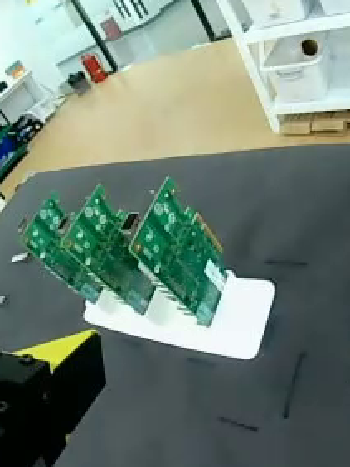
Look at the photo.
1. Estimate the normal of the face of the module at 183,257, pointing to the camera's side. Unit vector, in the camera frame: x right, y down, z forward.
(0.81, 0.02, -0.59)
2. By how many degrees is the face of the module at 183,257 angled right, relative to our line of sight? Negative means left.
55
